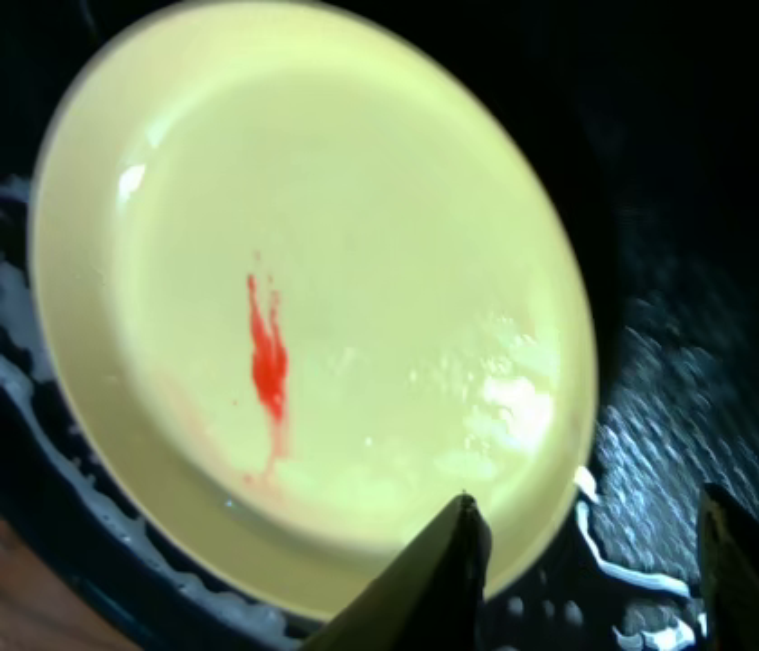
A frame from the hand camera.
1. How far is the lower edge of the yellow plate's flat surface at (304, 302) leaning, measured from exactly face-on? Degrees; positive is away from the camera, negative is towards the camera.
18
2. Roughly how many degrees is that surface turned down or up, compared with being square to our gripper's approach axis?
up by 8°
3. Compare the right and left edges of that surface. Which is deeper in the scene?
the left edge
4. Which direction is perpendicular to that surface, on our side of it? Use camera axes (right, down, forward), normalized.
(-0.52, 0.28, -0.81)
